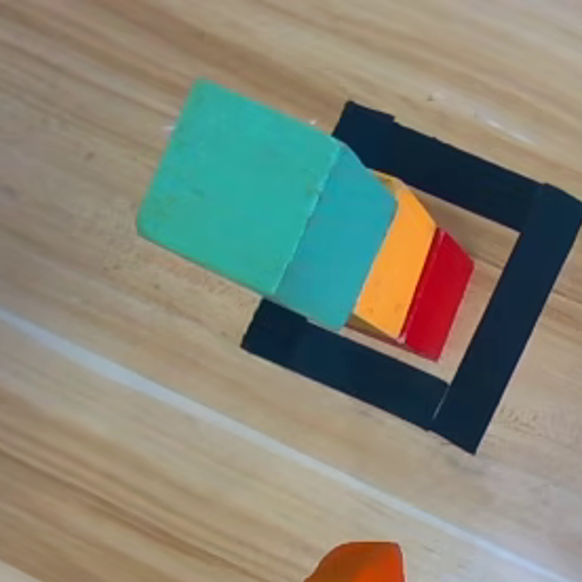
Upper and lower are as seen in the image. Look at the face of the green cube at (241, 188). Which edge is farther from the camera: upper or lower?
upper
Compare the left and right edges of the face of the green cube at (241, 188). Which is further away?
left
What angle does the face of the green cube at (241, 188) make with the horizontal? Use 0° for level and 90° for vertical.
1°
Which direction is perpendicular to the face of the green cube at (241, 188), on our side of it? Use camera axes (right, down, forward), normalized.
[-0.43, -0.22, -0.88]
